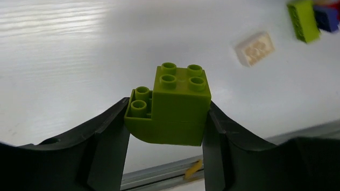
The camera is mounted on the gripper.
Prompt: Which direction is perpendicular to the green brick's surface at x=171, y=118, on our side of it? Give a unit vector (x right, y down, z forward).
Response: x=0.00, y=0.56, z=-0.83

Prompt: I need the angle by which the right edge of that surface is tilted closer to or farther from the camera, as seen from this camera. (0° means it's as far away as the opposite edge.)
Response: 0 deg

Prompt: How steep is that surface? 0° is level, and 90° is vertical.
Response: 21 deg

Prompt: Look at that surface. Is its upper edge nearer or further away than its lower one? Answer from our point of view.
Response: nearer

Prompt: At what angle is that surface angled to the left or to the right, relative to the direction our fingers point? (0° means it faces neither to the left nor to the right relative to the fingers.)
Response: right by 1 deg

